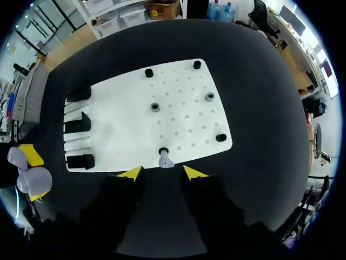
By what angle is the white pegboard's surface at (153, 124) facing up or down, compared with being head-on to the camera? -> 11° up.
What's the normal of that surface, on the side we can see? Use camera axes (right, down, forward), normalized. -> [0.01, -0.13, -0.99]
